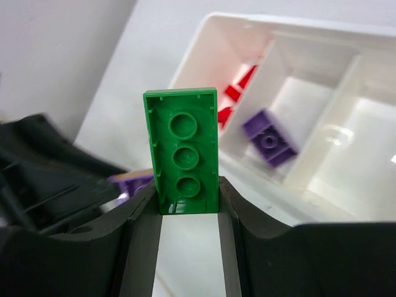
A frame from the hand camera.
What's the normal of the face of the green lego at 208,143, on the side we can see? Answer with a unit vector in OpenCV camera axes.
(0.07, 0.34, -0.94)
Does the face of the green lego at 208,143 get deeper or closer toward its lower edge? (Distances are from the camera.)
Deeper.
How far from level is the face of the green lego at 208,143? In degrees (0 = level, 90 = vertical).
54°.
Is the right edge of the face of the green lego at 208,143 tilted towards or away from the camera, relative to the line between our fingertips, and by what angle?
5° away from the camera.
